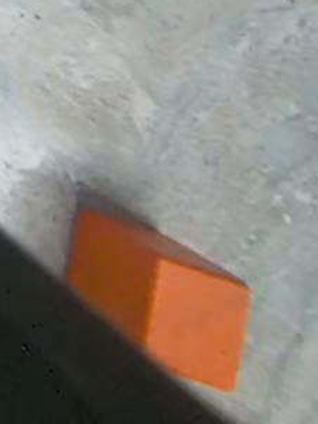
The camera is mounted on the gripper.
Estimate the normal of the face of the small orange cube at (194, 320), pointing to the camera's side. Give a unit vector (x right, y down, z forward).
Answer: [0.62, 0.30, -0.73]
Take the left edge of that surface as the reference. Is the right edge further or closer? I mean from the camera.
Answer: further
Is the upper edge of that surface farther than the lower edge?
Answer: no
